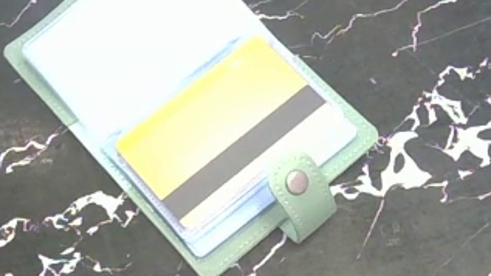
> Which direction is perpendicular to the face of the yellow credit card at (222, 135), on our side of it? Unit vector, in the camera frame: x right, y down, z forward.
(-0.05, -0.47, -0.88)
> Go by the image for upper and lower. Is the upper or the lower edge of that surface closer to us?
the lower edge
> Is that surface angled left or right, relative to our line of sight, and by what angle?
5 degrees left
